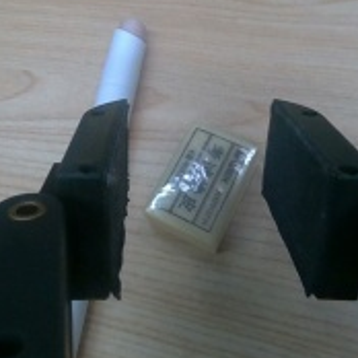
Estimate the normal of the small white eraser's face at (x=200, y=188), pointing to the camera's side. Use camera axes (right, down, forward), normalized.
x=-0.07, y=-0.34, z=-0.94
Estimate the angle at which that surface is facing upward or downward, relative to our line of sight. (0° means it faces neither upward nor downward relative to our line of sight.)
18 deg up.
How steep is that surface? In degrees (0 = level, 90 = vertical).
2 deg.
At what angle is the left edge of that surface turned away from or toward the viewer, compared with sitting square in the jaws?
8 deg away.
